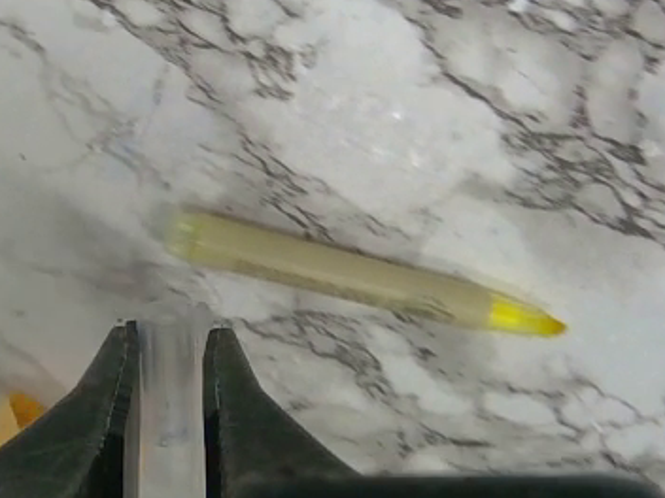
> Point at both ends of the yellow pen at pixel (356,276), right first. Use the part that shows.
(562,329) and (167,228)
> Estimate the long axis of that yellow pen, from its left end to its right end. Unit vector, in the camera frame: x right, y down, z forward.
x=0.89, y=0.24, z=0.38
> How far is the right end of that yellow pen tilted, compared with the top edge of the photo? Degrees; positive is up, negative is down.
-14
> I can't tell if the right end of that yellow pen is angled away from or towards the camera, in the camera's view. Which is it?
away from the camera
